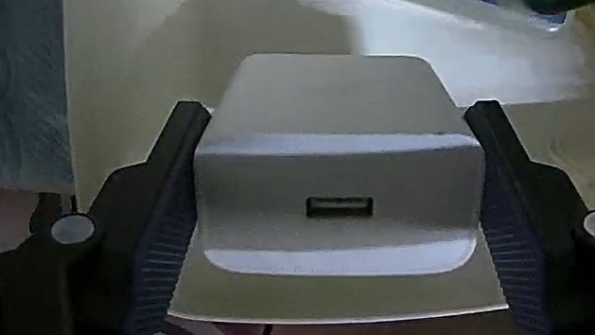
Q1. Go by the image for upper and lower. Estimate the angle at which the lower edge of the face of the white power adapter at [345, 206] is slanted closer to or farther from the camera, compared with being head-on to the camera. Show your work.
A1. Normal (right, down, forward): x=-0.03, y=0.46, z=-0.89
Result: Farther from the camera by 32 degrees

